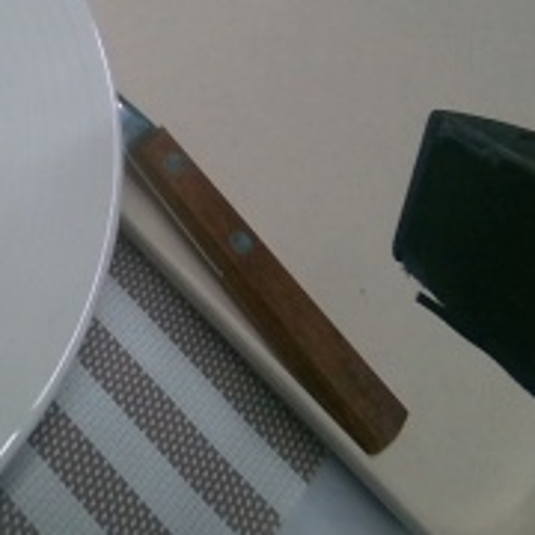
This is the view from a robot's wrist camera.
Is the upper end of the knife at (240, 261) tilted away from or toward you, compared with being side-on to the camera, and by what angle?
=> 6 degrees toward
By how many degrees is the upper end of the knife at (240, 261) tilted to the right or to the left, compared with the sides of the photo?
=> 39 degrees left
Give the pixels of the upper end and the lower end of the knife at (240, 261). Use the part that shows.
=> (113, 105) and (389, 445)
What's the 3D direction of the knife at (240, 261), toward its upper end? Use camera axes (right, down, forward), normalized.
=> x=-0.61, y=-0.78, z=-0.12
